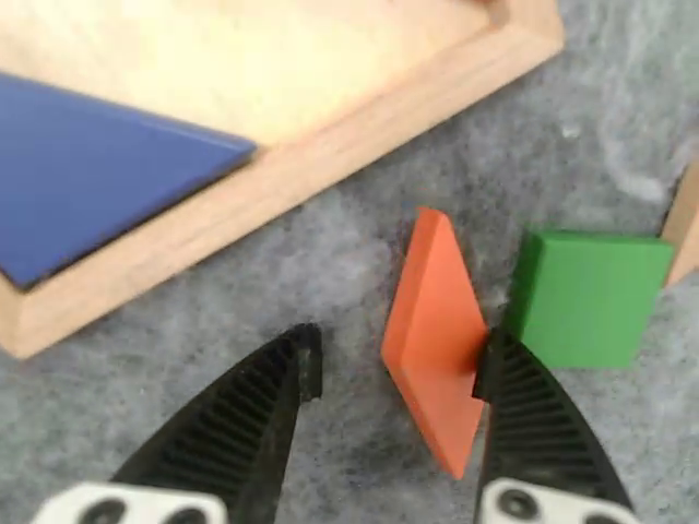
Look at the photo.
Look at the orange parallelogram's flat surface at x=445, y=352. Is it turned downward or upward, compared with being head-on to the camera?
Down
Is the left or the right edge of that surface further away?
Right
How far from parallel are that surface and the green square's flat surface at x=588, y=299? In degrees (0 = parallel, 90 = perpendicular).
16 deg
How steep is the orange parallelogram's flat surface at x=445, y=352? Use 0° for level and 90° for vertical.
14 deg
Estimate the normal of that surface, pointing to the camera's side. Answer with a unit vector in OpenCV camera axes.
[0.50, 0.30, -0.81]
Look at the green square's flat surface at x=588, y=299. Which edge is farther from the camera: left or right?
Right
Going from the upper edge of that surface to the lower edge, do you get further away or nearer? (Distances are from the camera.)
Further away
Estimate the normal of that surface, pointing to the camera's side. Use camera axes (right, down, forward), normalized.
[0.24, 0.38, -0.89]
